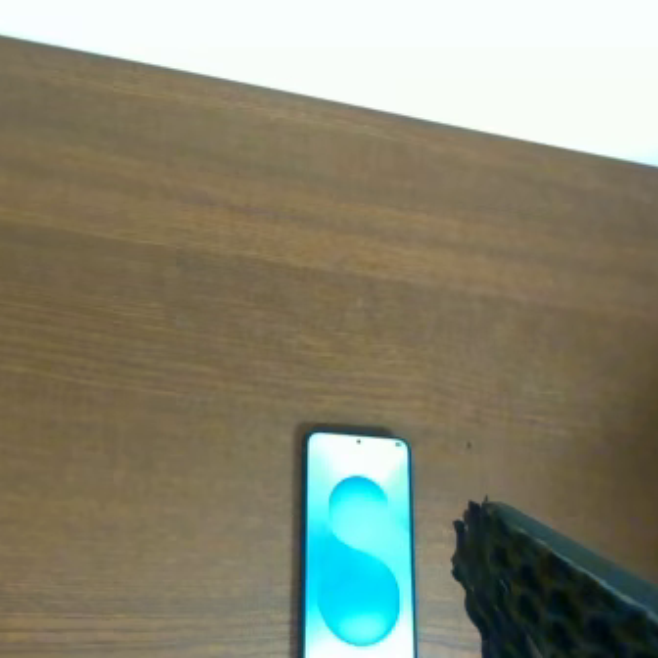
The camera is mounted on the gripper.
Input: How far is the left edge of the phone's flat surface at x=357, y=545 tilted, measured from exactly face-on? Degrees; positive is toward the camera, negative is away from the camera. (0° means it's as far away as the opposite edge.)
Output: 23
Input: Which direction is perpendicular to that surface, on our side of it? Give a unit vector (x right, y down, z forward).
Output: (0.36, -0.25, -0.90)
